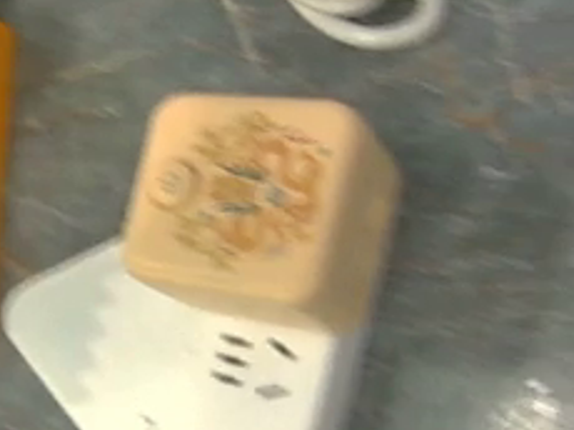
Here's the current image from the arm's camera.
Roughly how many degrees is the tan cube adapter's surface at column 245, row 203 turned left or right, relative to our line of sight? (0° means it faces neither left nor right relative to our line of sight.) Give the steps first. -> Normal (right, down, forward): x=-0.27, y=-0.23, z=-0.93
Result: Left by 18°.
